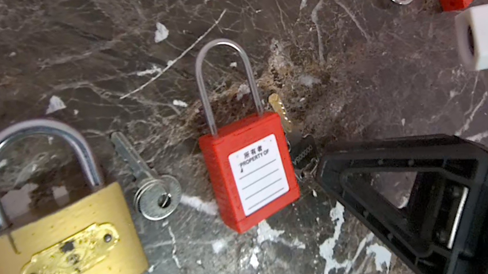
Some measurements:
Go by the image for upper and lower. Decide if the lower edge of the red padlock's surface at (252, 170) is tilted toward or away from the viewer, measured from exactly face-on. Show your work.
Normal (right, down, forward): [0.46, 0.09, -0.88]
Result: Away.
